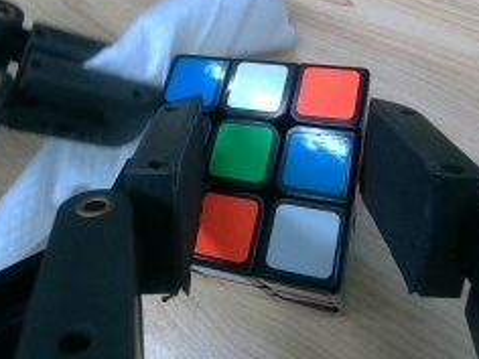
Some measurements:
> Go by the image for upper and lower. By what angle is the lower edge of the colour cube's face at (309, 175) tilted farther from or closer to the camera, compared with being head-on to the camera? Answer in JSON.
{"direction": "closer", "degrees": 14}
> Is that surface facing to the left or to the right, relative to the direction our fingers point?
left
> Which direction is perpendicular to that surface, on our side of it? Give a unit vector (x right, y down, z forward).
x=-0.24, y=-0.24, z=-0.94
